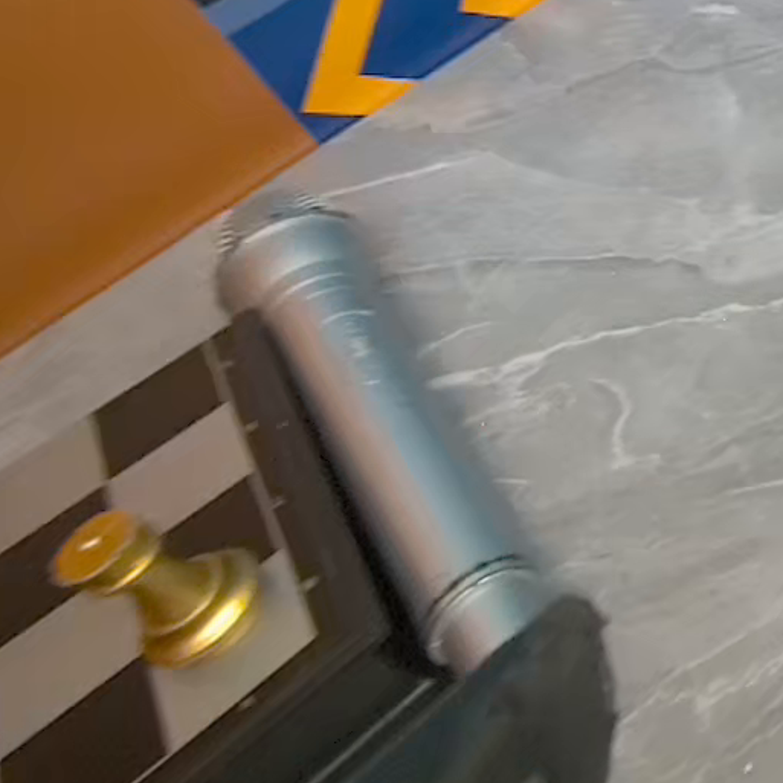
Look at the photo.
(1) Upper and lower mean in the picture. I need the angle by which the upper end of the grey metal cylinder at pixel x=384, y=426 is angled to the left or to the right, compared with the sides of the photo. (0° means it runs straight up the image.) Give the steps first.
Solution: Ends: upper x=271, y=198; lower x=496, y=651
Result: Left by 26°.
